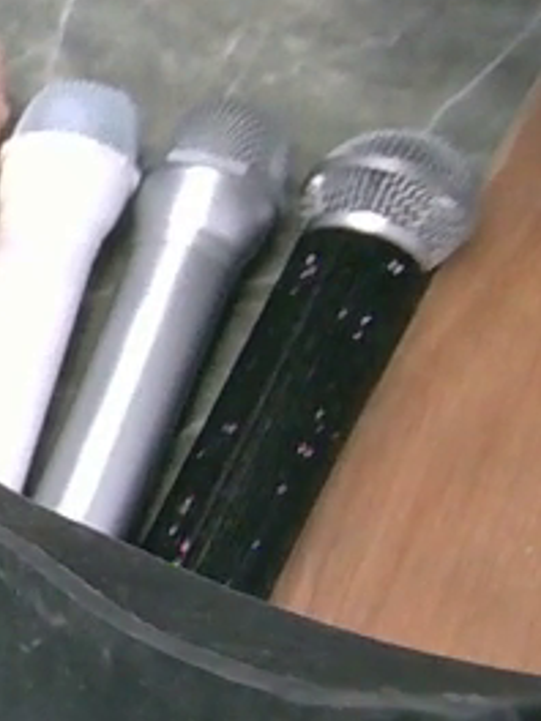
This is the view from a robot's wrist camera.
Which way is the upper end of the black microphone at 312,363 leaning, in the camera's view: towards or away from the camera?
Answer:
Away.
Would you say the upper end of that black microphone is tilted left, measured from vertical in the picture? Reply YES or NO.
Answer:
NO
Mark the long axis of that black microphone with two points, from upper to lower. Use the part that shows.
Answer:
426,134 and 204,578
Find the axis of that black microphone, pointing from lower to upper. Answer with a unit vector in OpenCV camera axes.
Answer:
[0.38, -0.84, 0.38]
